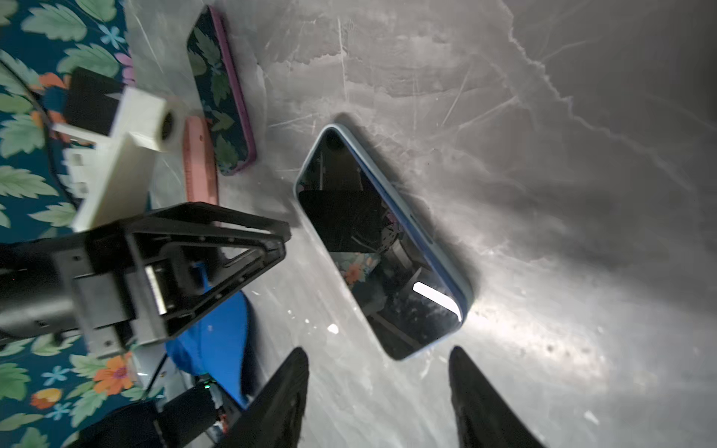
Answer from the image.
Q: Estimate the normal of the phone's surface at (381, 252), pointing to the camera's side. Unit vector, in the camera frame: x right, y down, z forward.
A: (-0.65, 0.17, -0.74)
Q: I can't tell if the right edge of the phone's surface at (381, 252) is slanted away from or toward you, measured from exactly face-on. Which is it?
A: Toward
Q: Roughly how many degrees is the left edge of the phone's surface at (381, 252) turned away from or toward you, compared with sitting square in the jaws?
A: Away by 38 deg
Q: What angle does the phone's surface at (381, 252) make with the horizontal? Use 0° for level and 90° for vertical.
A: 2 deg
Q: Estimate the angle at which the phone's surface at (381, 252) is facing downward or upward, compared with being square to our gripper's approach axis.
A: Up by 16 deg
